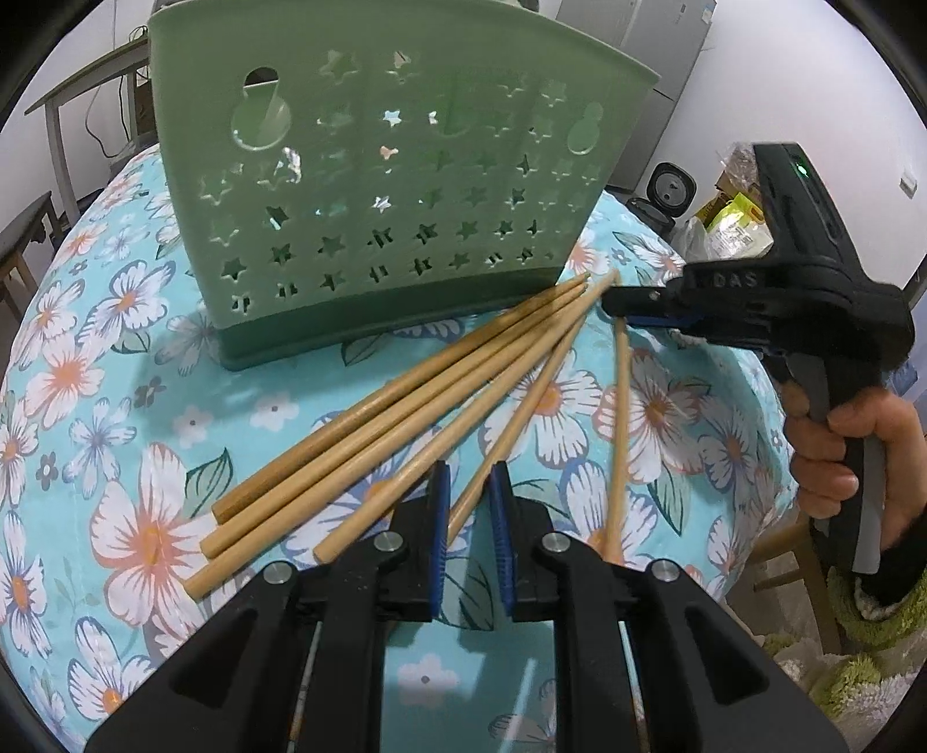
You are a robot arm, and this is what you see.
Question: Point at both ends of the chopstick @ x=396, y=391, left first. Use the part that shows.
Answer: x=213, y=516 and x=586, y=273

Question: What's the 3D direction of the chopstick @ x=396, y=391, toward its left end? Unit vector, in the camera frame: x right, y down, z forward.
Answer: [-0.69, 0.48, -0.54]

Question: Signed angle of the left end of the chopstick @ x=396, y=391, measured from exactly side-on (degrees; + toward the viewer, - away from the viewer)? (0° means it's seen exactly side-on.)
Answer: 35

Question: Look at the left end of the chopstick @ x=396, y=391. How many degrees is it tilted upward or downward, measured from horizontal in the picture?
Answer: Down by 33°

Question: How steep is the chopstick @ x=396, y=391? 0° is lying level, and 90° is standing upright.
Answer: 1°

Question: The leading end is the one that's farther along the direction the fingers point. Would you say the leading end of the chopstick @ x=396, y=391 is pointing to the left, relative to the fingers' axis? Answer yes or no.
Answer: No

